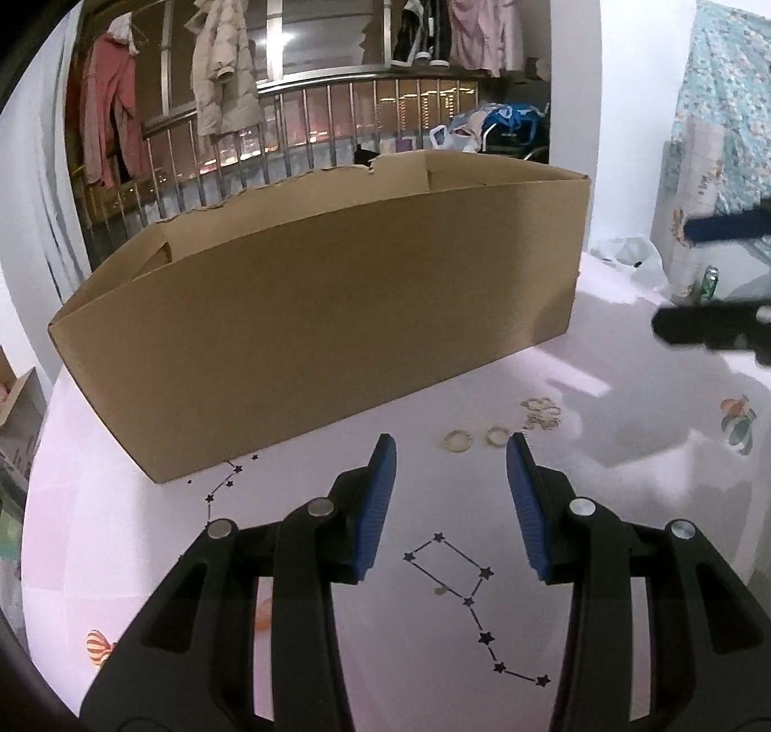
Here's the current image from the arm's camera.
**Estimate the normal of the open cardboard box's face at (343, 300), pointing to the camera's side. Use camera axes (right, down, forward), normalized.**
(0.35, 0.59, -0.73)

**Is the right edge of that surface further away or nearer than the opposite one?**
further away

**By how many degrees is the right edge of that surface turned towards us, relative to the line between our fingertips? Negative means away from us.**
-28

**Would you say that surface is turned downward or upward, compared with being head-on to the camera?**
down

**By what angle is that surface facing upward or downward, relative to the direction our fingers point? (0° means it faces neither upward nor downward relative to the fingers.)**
down by 25°

